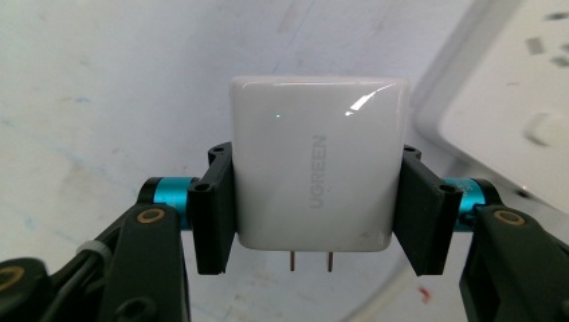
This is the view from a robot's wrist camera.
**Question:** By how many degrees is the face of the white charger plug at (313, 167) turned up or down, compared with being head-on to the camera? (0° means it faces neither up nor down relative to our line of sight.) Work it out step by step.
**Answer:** Normal (right, down, forward): [-0.05, 0.27, -0.96]
Result: down by 17 degrees

